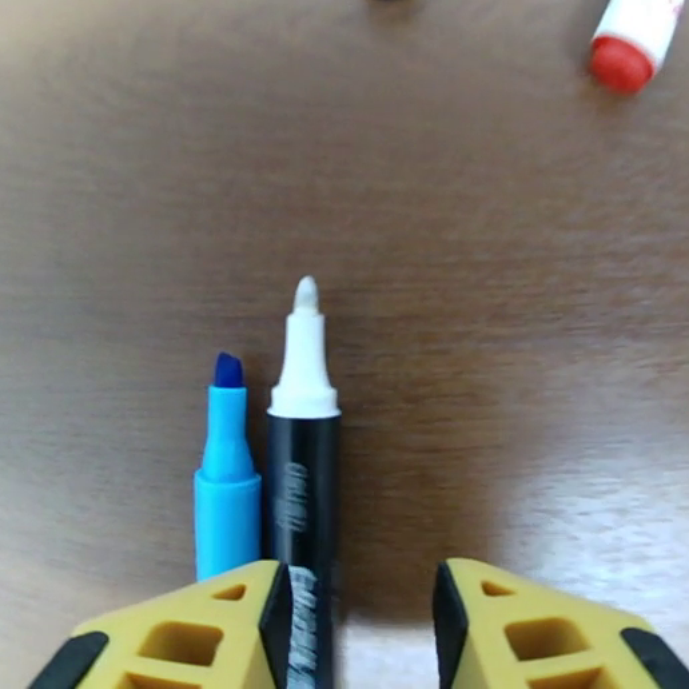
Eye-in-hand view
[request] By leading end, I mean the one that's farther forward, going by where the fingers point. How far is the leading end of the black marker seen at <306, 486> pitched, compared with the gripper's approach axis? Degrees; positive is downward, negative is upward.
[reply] -58
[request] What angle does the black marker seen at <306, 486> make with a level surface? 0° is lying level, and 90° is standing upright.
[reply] 3°
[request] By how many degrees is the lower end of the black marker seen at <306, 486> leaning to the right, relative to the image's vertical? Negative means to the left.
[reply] 3
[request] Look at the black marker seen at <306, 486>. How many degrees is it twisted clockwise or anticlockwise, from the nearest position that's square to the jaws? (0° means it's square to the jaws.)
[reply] 2° anticlockwise
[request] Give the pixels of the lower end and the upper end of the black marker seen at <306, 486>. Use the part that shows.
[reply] <318, 688> and <300, 277>
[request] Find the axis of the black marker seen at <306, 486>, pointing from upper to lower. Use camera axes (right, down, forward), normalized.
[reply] [0.02, 1.00, -0.01]
